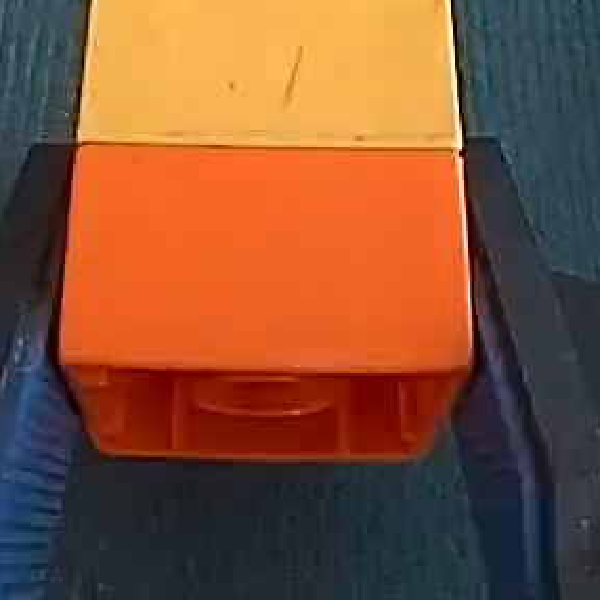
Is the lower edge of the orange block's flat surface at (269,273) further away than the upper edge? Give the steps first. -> Normal (right, down, forward): [0.03, -0.32, -0.95]
Result: No.
